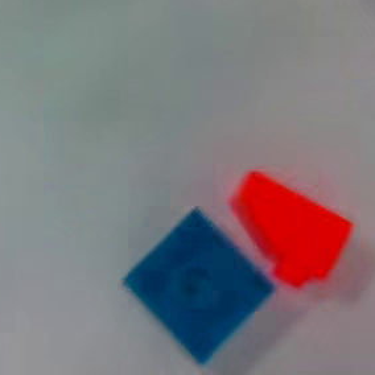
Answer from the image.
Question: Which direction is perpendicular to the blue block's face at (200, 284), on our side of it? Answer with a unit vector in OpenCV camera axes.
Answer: x=0.16, y=-0.16, z=-0.97

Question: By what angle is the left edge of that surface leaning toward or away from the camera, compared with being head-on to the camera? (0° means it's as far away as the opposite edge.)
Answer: 10 degrees toward the camera

